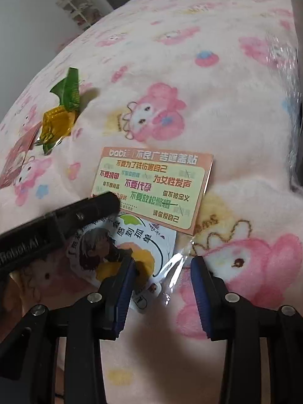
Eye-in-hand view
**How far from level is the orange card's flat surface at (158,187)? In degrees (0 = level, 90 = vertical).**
1°

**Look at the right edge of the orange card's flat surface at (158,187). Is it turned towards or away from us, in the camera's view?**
Towards us

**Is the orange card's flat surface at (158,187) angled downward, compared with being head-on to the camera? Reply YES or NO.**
NO

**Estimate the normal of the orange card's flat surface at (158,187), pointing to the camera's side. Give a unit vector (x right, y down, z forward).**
x=-0.44, y=-0.34, z=-0.83

